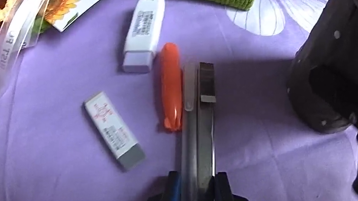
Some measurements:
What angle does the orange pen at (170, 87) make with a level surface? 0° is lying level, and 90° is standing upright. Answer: 5 degrees
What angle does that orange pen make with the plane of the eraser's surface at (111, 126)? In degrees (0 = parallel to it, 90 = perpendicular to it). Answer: 6 degrees
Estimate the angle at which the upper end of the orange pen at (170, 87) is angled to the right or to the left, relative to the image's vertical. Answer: 3 degrees left
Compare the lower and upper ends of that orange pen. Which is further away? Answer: upper
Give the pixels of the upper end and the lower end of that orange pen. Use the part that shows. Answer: (168, 42) and (173, 131)
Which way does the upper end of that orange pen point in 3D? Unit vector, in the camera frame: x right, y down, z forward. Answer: x=-0.07, y=-0.91, z=0.41
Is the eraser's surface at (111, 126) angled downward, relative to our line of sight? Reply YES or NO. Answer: NO
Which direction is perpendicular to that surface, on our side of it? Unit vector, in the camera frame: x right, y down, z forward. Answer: x=-0.04, y=-0.50, z=-0.86
